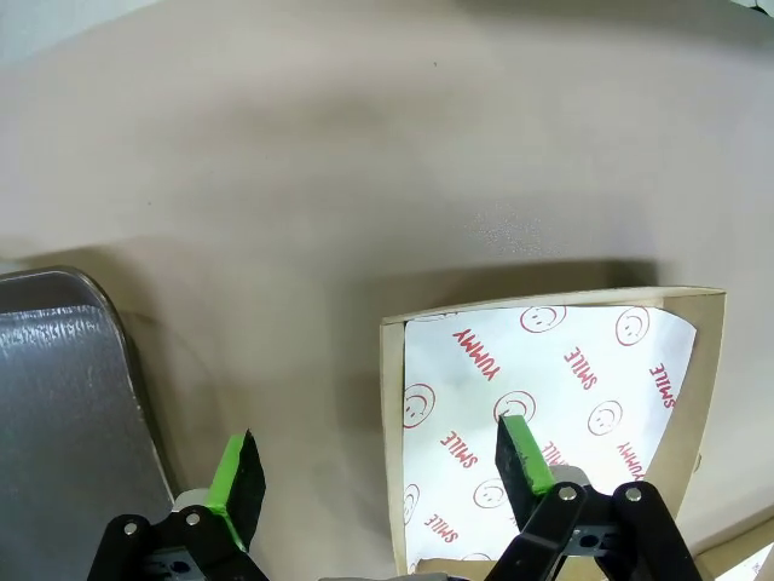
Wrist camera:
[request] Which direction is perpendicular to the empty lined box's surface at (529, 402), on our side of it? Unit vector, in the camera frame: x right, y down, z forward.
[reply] x=0.00, y=0.22, z=-0.98
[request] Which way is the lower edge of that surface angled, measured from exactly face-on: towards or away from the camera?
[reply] away
